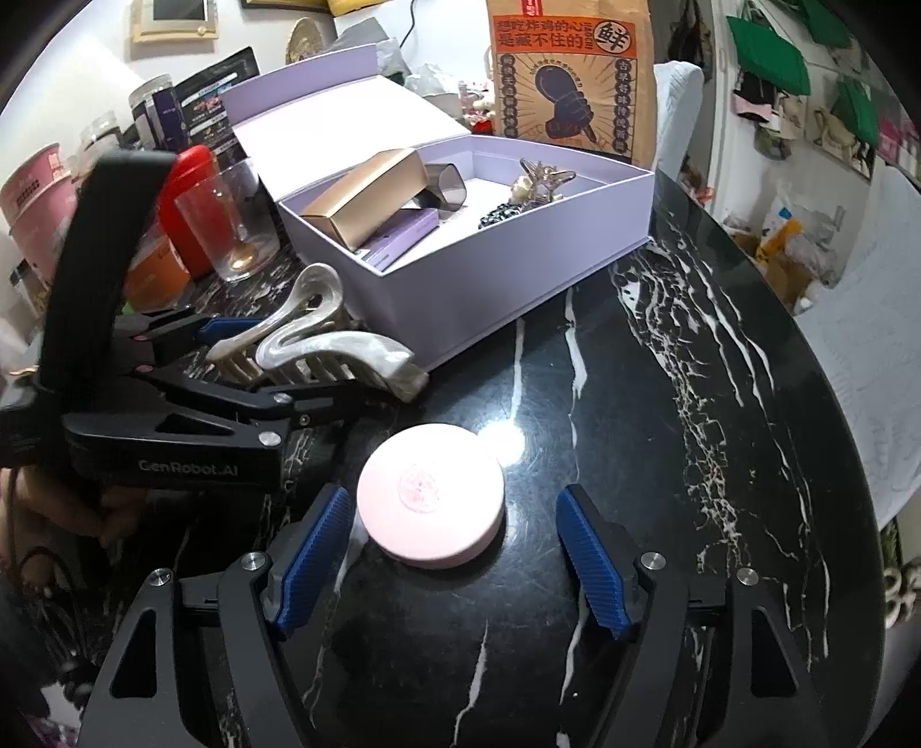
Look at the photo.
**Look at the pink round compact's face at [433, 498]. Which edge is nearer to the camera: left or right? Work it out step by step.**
Normal (right, down, forward): x=-0.11, y=-0.65, z=-0.76
Result: the right edge

